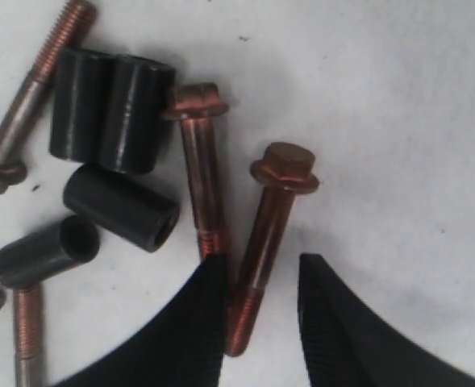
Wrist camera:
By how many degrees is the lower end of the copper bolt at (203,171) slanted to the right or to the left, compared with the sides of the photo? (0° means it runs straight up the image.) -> right by 8°
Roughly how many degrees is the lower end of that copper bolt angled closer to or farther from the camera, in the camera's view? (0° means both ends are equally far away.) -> farther by 16°
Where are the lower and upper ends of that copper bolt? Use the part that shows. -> (215,257) and (190,85)
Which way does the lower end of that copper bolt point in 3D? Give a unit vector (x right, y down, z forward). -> x=0.12, y=0.94, z=0.32
